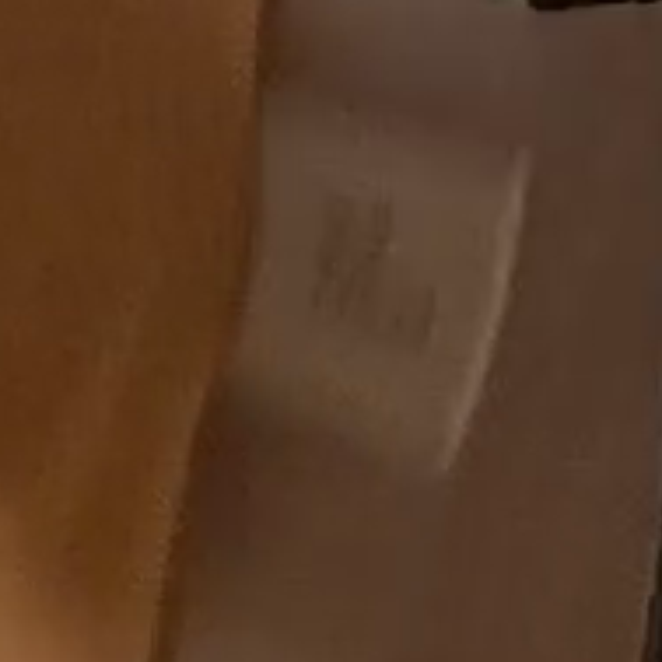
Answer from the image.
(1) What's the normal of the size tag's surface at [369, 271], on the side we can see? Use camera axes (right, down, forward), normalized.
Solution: (-0.22, 0.17, -0.96)
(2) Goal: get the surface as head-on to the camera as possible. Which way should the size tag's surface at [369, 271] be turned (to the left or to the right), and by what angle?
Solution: Turn it to the right by 12 deg
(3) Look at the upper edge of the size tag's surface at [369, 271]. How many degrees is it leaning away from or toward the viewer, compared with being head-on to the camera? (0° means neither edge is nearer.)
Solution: Toward the viewer by 8 deg
